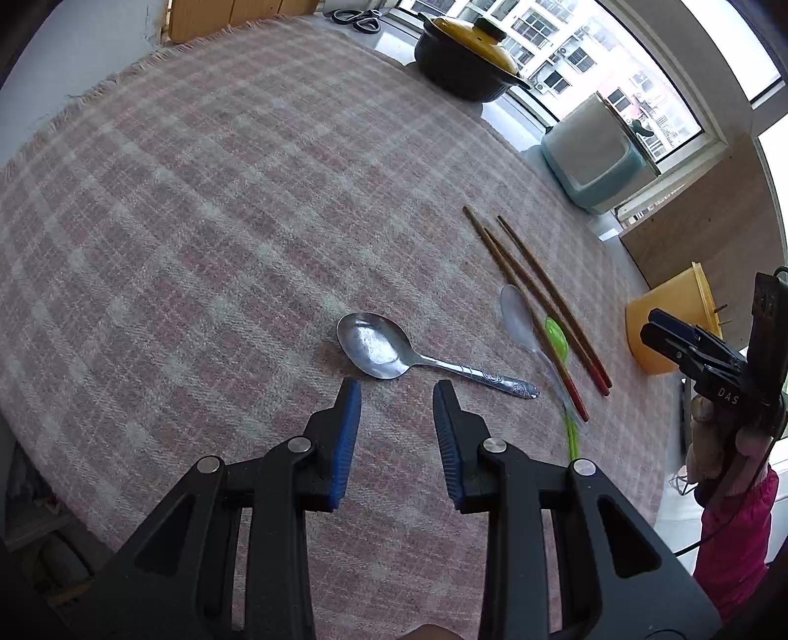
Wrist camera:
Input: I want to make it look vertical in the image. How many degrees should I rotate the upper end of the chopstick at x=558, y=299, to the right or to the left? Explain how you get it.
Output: Ends: upper x=498, y=216; lower x=609, y=388
Result: turn it 33° to the right
